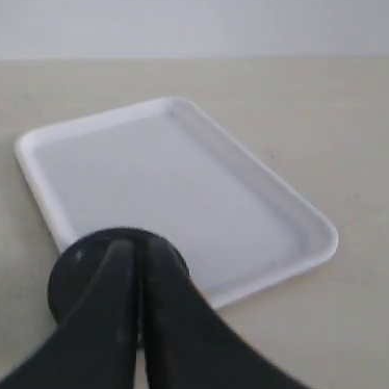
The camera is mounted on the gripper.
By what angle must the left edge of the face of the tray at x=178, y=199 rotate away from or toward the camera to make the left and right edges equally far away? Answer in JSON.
{"turn": "away", "degrees": 4}
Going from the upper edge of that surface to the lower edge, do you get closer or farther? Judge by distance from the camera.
Closer.
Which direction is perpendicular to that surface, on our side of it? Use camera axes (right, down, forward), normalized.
[0.06, -0.78, -0.62]
